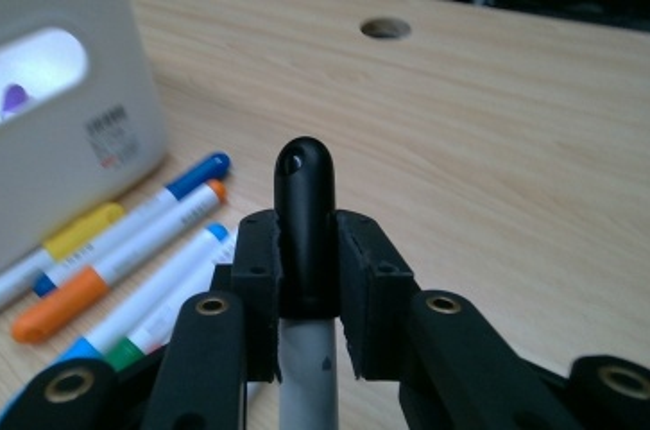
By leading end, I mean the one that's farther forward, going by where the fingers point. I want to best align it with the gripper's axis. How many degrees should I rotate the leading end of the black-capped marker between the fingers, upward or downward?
turn it down by 59°
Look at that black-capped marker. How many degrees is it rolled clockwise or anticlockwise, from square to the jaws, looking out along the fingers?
anticlockwise by 3°
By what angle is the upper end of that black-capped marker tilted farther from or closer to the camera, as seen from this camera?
farther by 12°
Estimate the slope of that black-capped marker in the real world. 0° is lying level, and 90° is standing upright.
27°
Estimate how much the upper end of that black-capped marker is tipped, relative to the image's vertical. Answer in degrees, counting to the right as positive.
-4
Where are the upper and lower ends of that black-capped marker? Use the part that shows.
(x=303, y=136) and (x=315, y=318)
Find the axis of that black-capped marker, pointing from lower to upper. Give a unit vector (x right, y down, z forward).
[-0.07, -0.97, 0.22]
